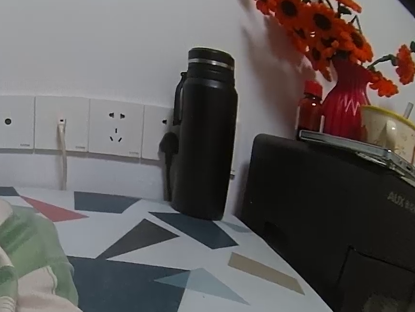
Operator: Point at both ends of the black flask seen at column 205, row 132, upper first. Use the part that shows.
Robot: column 210, row 48 and column 194, row 216
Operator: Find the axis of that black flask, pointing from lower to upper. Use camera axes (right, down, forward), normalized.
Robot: [0.17, -0.98, -0.05]
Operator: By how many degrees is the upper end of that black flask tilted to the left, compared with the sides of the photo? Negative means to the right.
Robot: -5
